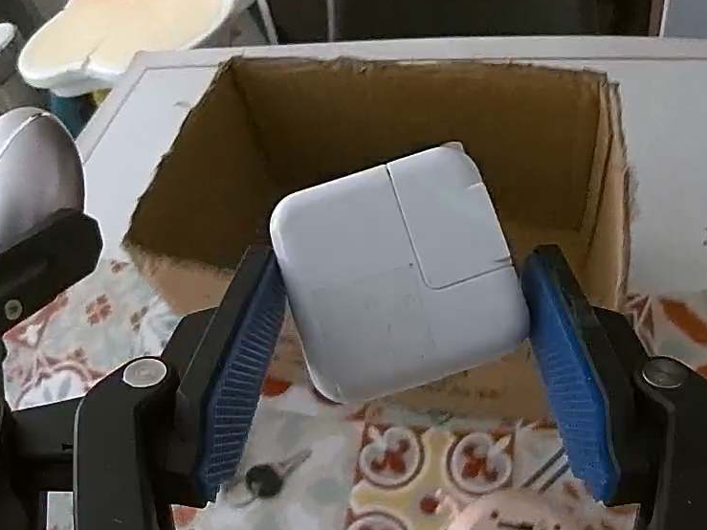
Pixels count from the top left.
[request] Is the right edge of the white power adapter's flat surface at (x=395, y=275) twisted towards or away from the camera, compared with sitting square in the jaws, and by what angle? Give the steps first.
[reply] Normal (right, down, forward): [-0.17, -0.09, -0.98]
Line between the fingertips: [1.00, 0.01, -0.08]
Result: towards the camera by 5 deg
